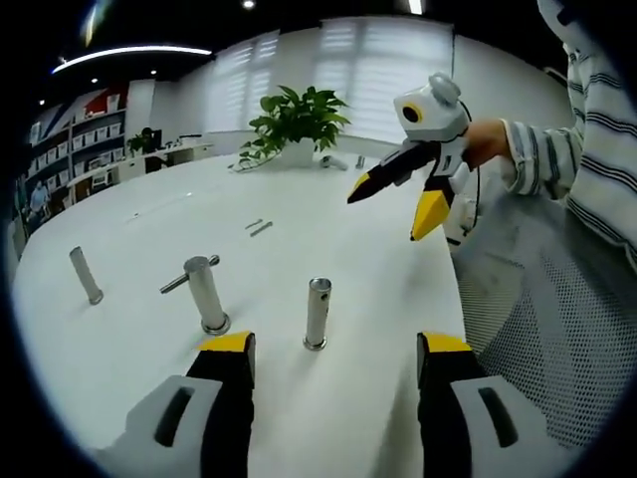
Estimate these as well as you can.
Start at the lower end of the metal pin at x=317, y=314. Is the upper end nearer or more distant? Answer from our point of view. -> Nearer.
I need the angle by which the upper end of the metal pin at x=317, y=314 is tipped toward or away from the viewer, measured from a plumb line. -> Toward by 1 deg.
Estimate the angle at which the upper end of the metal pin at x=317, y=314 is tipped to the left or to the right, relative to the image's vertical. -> Right by 5 deg.
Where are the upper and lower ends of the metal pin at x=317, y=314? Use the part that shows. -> x=321, y=277 and x=314, y=350
